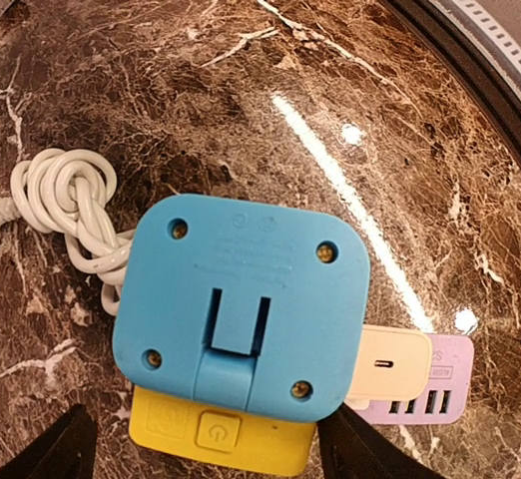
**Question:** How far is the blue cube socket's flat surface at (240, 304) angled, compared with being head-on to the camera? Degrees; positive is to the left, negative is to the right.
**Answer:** 5

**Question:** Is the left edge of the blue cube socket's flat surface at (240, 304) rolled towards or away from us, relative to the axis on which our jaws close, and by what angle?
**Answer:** 11 deg away.

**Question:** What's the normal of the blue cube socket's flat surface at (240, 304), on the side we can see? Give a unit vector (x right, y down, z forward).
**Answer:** [-0.03, -0.18, -0.98]

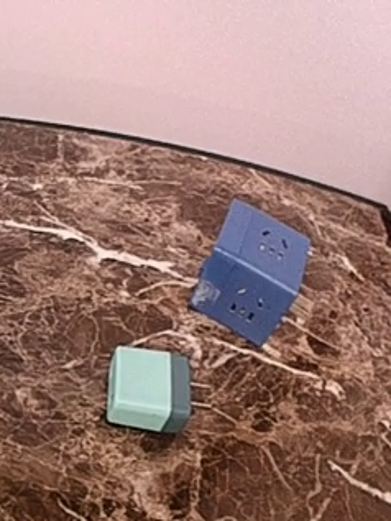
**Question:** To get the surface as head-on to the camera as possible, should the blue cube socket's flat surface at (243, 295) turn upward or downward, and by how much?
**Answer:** Turn it 40 deg up.

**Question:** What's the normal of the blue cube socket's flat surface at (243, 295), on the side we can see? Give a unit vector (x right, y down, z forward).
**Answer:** [-0.29, 0.59, -0.75]

